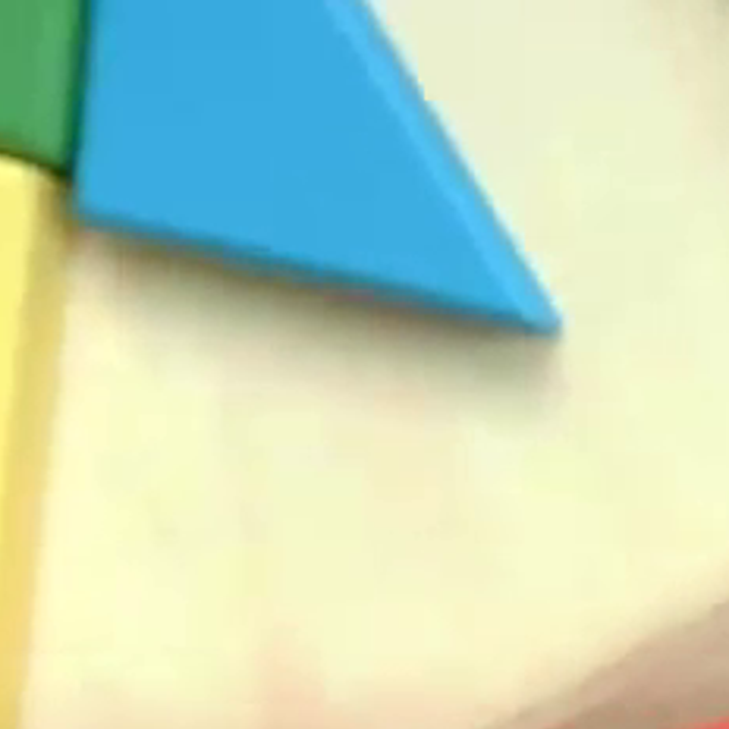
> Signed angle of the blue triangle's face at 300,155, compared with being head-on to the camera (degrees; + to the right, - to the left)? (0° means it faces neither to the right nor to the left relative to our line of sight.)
-13
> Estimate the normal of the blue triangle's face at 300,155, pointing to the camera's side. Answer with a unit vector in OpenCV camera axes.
[-0.19, 0.08, -0.98]
